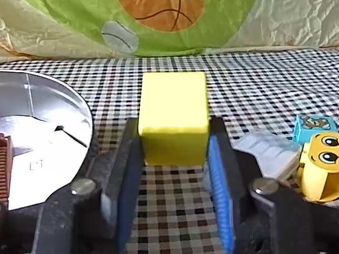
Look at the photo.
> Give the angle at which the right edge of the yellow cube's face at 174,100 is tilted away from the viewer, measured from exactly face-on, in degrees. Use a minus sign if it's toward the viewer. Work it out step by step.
Normal (right, down, forward): x=-0.04, y=-0.52, z=-0.85
Result: -2
